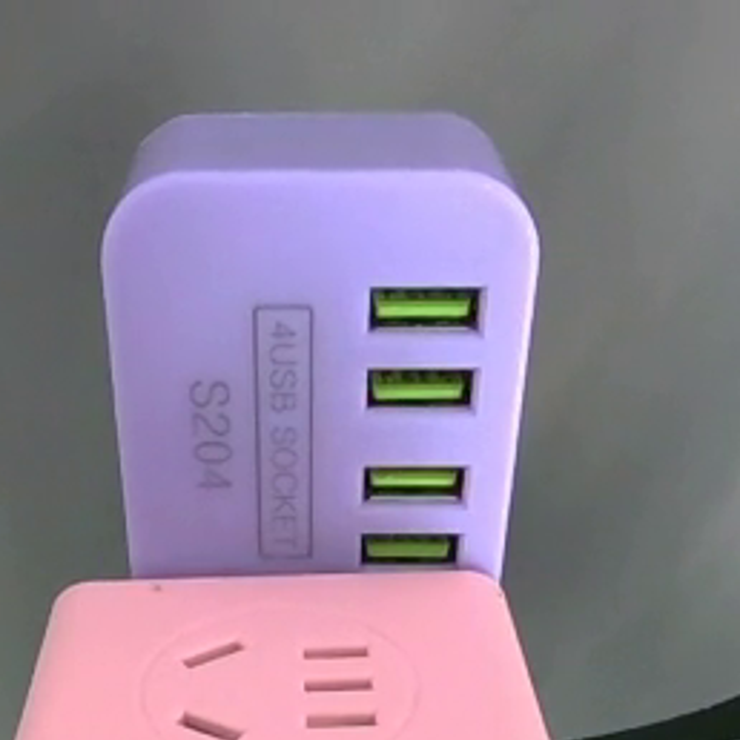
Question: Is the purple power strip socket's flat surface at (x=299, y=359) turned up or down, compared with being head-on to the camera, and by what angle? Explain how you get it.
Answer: Normal (right, down, forward): x=0.11, y=0.30, z=-0.95
Result: 17 deg down

